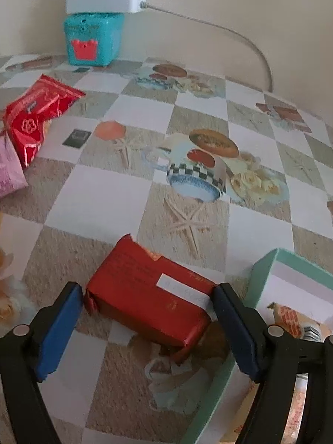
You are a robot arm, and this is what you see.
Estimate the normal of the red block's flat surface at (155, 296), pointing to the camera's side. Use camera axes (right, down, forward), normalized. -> (0.23, -0.56, -0.79)
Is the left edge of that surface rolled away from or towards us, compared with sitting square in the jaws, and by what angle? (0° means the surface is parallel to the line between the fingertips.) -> 9 degrees towards us
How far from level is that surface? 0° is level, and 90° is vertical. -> 7 degrees
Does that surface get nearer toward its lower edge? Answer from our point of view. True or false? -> True
